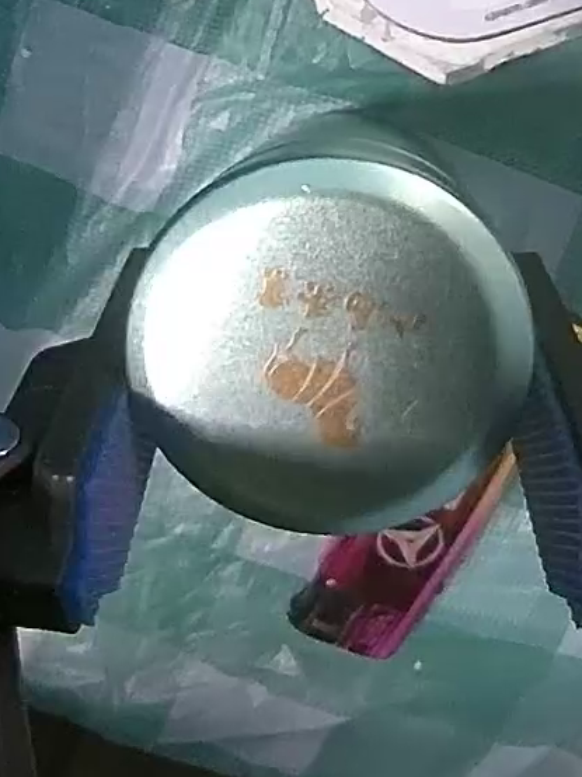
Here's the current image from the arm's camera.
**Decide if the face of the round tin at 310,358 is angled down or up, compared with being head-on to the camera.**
down

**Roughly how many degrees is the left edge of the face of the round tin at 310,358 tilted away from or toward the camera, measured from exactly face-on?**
2 deg away from the camera

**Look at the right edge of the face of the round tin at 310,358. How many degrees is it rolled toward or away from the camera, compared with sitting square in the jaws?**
0 deg

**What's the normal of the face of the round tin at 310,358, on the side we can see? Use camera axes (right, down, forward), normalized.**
x=-0.05, y=0.23, z=-0.97

